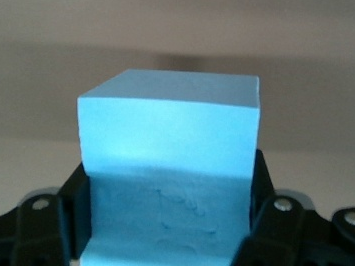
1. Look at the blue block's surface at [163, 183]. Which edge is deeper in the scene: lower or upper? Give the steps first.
Normal (right, down, forward): x=-0.15, y=0.43, z=-0.89
Result: The lower edge
